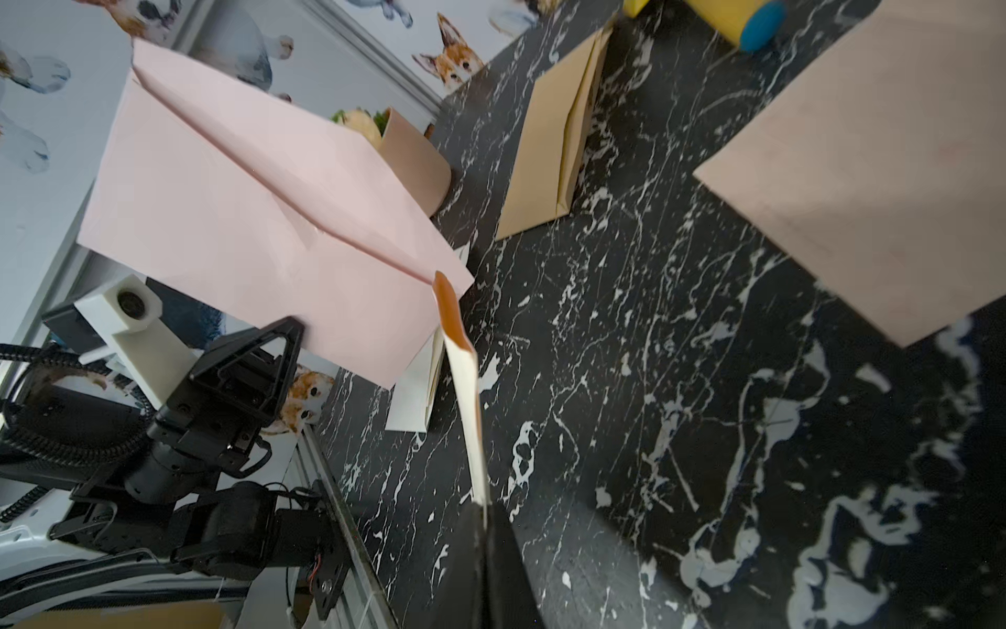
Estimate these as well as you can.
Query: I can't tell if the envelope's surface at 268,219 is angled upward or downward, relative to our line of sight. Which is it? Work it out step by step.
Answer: Normal (right, down, forward): [0.16, 0.48, -0.86]
Result: downward
